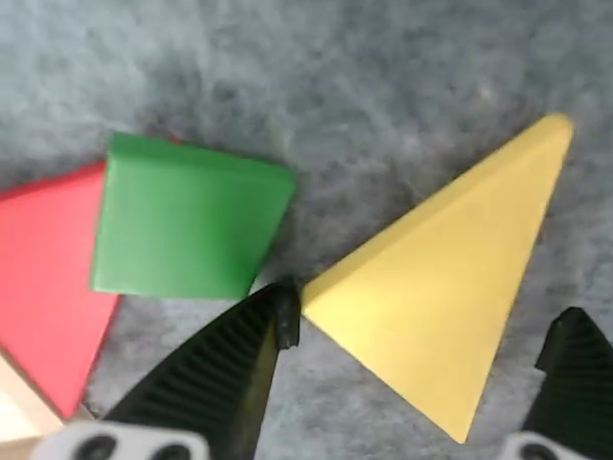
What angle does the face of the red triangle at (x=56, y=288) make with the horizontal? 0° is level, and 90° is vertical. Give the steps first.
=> Normal (right, down, forward): [-0.03, 0.53, -0.85]
Up: [-0.07, 0.53, -0.84]
Result: 3°.
